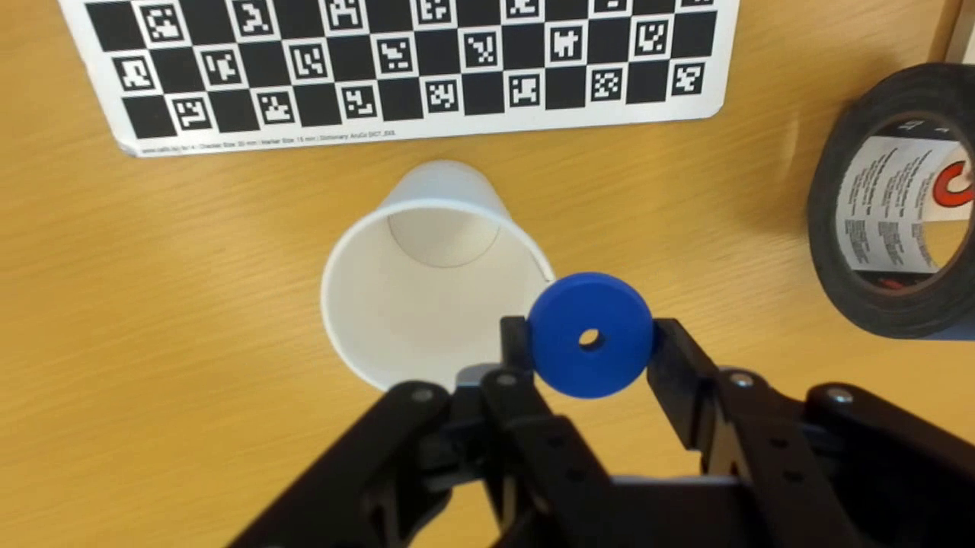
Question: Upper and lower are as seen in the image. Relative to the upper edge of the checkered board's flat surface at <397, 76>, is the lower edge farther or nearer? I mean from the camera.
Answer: Farther

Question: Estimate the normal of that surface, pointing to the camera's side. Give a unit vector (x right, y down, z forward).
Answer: x=0.05, y=0.51, z=-0.86

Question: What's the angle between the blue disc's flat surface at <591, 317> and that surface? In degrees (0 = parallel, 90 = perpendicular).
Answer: 19 degrees

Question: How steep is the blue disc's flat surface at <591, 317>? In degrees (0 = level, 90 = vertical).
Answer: 15 degrees

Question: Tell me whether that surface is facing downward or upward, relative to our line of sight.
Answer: Down

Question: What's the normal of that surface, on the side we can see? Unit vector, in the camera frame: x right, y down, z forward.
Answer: x=-0.02, y=0.21, z=-0.98

